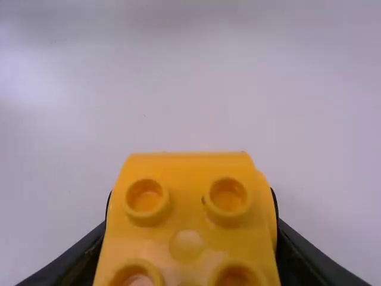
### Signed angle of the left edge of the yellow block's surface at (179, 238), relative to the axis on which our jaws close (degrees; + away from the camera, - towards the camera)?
4

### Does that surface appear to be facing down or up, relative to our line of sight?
up

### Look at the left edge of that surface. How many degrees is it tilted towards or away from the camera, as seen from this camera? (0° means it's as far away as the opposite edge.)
7 deg away from the camera

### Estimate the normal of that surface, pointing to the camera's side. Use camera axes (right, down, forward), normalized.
(-0.08, -0.61, -0.79)

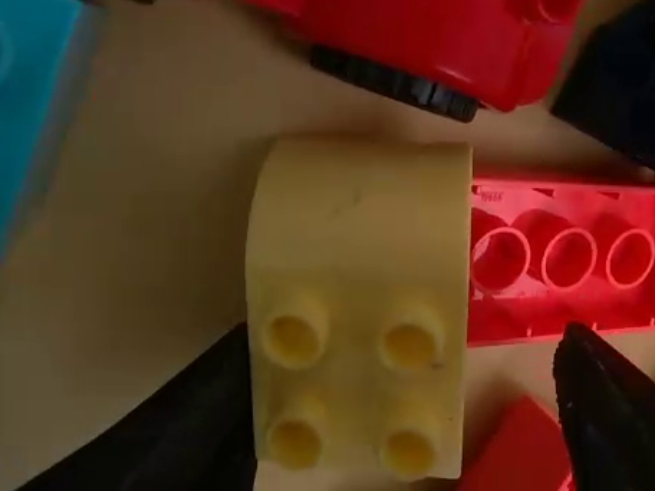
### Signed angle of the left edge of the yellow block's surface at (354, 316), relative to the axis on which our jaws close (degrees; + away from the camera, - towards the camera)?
-2

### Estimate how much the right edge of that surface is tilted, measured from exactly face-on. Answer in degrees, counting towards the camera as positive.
4

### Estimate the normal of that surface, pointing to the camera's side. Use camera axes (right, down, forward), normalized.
(-0.11, 0.22, -0.97)

